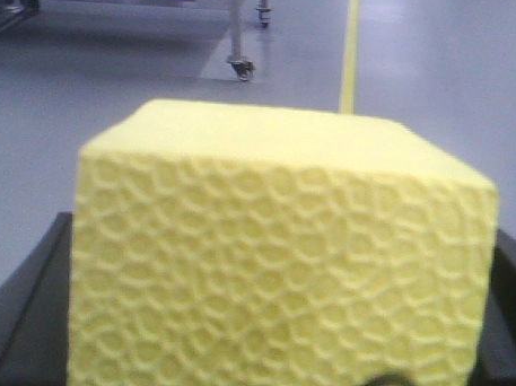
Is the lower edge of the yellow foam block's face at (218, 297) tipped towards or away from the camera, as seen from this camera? away
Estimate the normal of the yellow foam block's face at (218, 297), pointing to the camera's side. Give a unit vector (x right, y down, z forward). x=-0.04, y=0.28, z=-0.96
